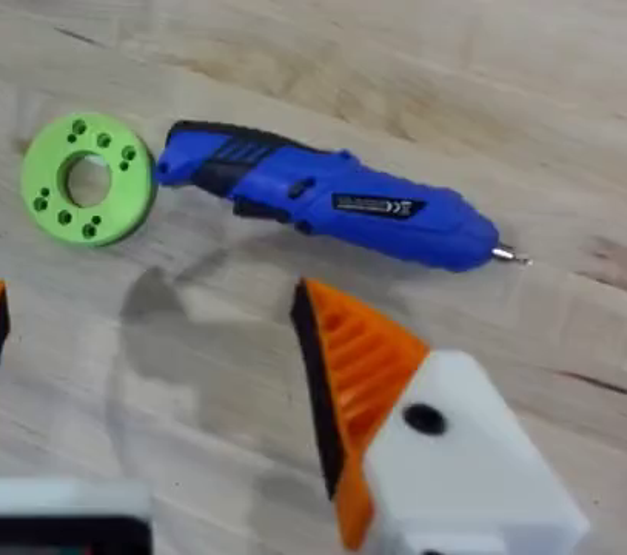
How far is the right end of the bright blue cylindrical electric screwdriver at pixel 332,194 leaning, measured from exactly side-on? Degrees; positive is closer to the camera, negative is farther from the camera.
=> -4
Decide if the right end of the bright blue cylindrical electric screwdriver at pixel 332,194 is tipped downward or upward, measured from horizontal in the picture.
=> Downward
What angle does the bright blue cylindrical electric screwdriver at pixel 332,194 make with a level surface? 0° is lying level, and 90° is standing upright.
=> 3 degrees
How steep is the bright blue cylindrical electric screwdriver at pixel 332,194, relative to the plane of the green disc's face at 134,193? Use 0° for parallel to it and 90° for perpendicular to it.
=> 3 degrees
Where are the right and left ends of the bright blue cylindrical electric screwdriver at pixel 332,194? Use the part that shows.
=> 530,261 and 164,138
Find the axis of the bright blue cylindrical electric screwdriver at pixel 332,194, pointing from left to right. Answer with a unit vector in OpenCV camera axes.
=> (0.93, 0.35, 0.09)
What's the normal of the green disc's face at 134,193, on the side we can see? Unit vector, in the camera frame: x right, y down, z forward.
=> (0.13, 0.04, -0.99)
